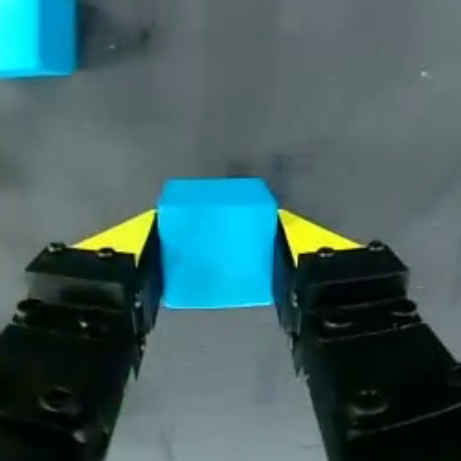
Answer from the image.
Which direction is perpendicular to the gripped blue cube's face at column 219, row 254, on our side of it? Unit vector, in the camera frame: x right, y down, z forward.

(0.09, 0.29, -0.95)

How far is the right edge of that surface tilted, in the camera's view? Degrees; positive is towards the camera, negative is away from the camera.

-4

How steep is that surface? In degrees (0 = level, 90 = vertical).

8 degrees

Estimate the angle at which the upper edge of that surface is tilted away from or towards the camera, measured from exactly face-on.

Towards the camera by 20 degrees

